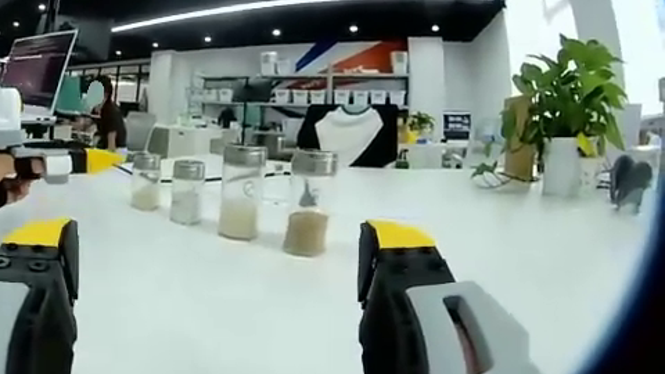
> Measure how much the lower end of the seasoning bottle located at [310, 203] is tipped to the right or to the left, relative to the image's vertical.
6 deg to the left
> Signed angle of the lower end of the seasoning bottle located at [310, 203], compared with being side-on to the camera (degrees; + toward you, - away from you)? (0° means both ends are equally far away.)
-16
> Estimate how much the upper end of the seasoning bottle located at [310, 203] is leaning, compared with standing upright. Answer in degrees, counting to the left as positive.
0
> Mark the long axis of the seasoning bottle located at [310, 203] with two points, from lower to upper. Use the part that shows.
[303, 255] and [314, 151]
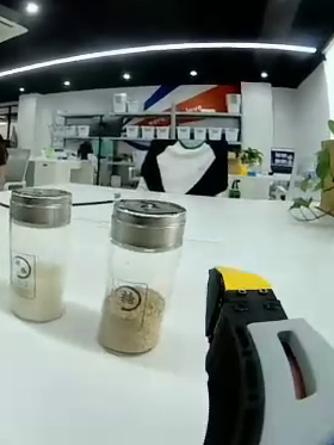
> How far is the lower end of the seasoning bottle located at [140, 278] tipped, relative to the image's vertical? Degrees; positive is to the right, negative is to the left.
-10
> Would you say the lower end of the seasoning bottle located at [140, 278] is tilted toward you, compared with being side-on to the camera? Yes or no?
No
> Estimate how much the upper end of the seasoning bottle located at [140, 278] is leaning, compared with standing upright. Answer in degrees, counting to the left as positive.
0
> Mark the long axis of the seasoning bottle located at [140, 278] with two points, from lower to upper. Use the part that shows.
[124, 353] and [150, 200]
